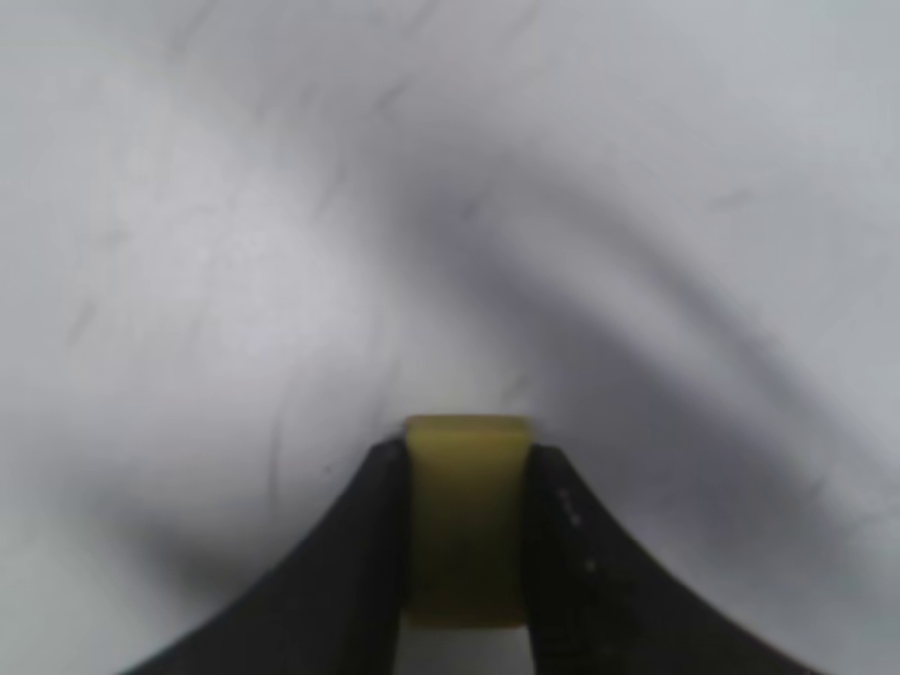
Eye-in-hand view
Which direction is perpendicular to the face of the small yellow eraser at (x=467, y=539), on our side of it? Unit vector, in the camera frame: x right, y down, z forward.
x=0.01, y=0.10, z=-0.99
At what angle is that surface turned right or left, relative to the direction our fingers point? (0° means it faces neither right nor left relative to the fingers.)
1 degree right.
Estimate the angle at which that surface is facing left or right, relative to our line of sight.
2 degrees right.
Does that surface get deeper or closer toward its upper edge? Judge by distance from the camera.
Closer.
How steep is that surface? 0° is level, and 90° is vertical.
5 degrees.
